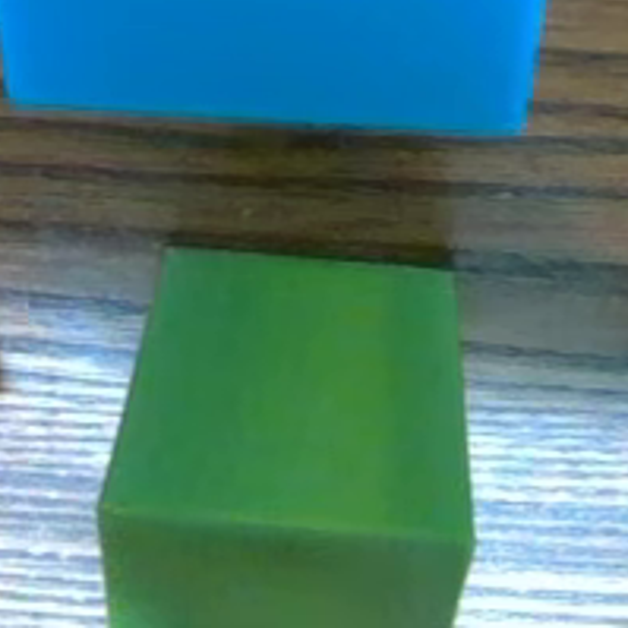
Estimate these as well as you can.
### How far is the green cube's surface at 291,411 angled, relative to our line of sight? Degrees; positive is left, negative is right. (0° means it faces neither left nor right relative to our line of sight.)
-3

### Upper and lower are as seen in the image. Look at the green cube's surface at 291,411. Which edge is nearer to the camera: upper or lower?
lower

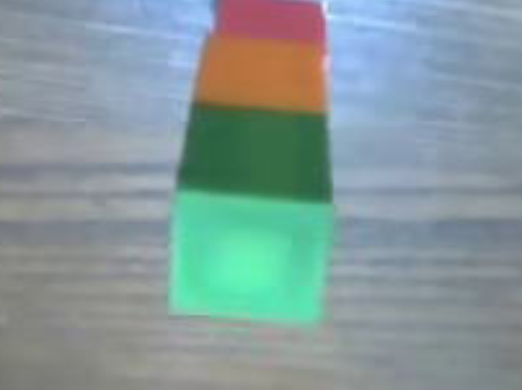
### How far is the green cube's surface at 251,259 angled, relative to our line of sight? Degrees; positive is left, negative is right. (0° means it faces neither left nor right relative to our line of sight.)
4

